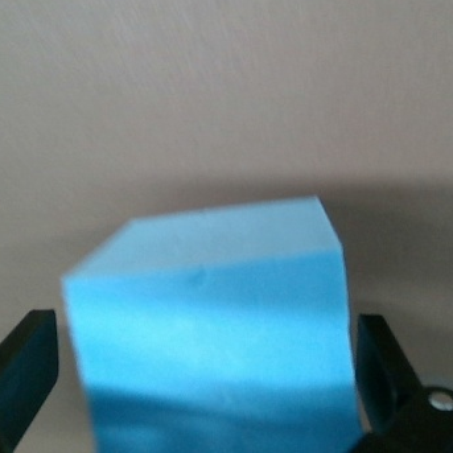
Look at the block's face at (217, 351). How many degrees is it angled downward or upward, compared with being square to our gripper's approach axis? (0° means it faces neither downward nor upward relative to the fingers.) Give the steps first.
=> Normal (right, down, forward): x=-0.09, y=0.25, z=-0.96
Fingers: x=0.03, y=-0.28, z=0.96
Result: 2 degrees upward.
